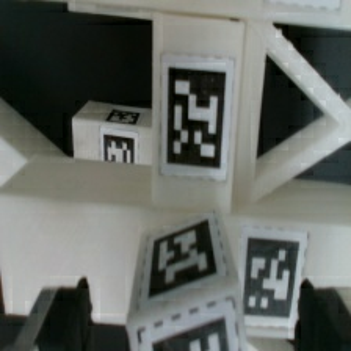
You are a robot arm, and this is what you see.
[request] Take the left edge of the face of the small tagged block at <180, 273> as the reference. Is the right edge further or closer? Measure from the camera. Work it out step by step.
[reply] Normal (right, down, forward): x=-0.23, y=-0.92, z=-0.31
Result: Closer.
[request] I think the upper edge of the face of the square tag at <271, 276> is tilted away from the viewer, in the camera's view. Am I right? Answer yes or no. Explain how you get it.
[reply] Normal (right, down, forward): x=-0.03, y=0.31, z=-0.95
Result: No.
